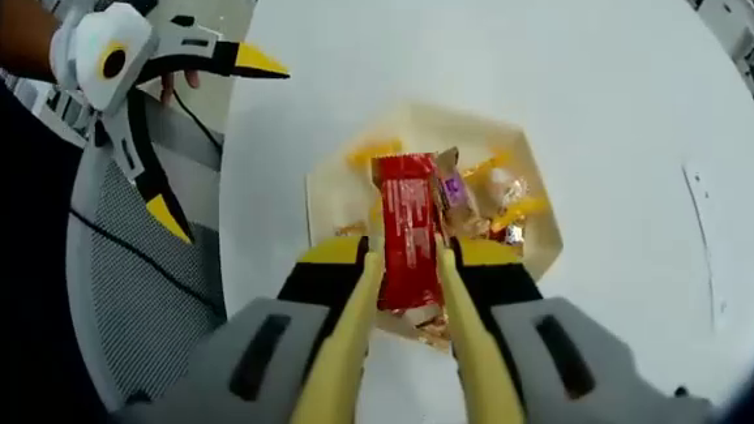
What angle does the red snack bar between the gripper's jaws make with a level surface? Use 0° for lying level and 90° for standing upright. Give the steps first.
Ends: upper [403, 154]; lower [417, 308]
Axis, lower to upper (right, down, forward): x=-0.05, y=-0.99, z=0.11
Up: x=-0.15, y=-0.19, z=-0.97
Result: 5°
